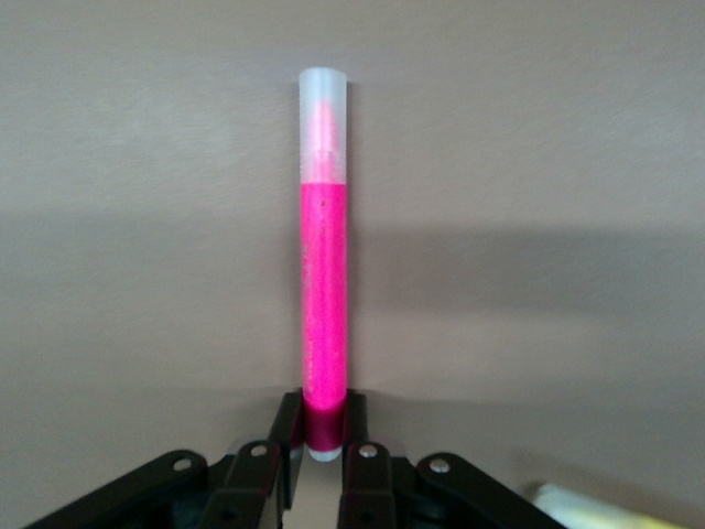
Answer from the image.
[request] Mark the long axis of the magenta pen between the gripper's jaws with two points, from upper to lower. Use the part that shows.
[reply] x=321, y=67 and x=327, y=461
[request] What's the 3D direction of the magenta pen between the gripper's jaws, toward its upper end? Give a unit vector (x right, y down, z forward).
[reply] (-0.01, -0.99, -0.11)
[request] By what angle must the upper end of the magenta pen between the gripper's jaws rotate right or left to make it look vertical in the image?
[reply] turn it 1 degree right
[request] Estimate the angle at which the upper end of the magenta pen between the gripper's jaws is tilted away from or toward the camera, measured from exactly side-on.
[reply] 8 degrees toward the camera
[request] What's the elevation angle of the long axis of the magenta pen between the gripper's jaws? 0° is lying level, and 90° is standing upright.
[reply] 3 degrees
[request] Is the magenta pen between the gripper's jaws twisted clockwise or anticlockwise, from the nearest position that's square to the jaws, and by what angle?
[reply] 0 degrees
